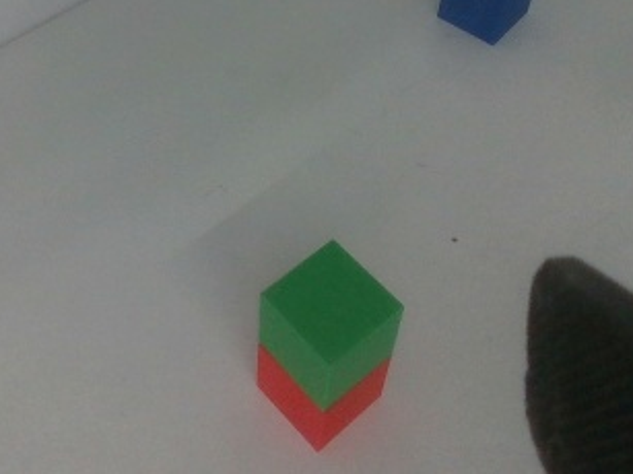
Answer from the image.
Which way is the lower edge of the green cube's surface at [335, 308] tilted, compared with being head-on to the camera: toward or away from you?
Toward

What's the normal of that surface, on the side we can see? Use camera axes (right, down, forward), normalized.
(0.03, -0.41, -0.91)

